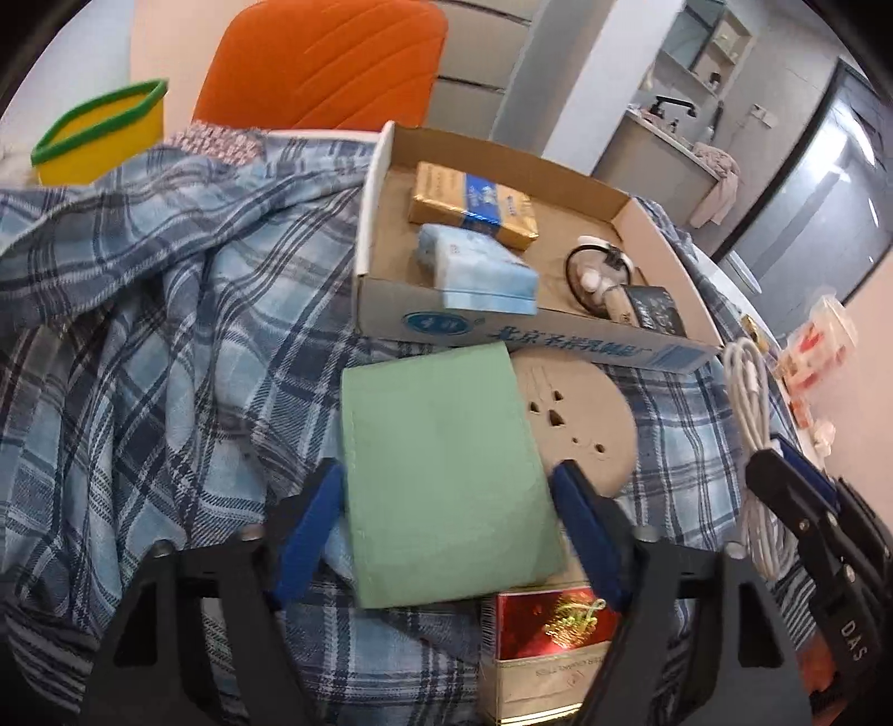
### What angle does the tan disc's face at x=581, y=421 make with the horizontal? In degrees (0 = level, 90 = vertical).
6°

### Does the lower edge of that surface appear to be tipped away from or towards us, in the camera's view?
towards

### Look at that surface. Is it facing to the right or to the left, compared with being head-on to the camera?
right

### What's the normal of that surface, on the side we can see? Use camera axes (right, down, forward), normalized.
(0.25, -0.62, -0.74)

